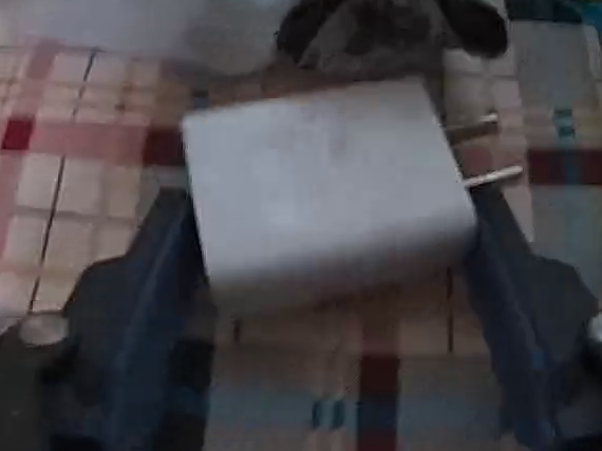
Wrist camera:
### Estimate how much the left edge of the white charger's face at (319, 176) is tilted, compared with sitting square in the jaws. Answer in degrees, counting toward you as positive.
-3

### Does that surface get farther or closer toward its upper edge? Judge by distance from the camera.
Farther.

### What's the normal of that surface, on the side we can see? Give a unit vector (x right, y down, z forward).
x=-0.07, y=-0.40, z=-0.91

